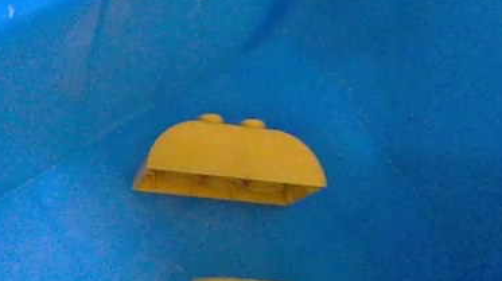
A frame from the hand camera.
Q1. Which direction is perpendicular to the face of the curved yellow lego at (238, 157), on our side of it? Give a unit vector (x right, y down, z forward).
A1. (0.35, -0.31, -0.89)

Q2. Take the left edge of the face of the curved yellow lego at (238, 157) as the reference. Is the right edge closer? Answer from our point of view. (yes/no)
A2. No

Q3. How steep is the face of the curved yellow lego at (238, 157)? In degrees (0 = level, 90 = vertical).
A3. 2 degrees

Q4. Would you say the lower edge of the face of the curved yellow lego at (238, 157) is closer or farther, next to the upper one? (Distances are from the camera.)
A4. Closer

